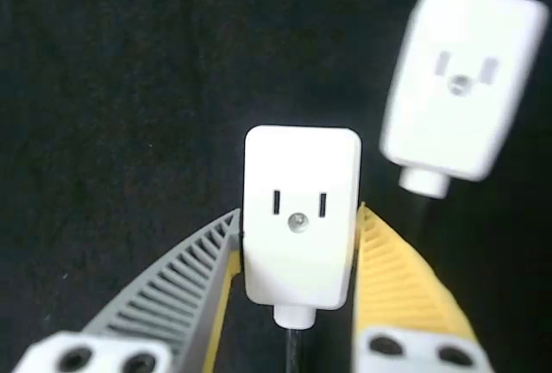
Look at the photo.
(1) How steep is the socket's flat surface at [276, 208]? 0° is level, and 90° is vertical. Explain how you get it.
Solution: Normal (right, down, forward): (-0.12, 0.09, -0.99)
Up: (-0.12, 0.18, -0.98)
Result: 5°
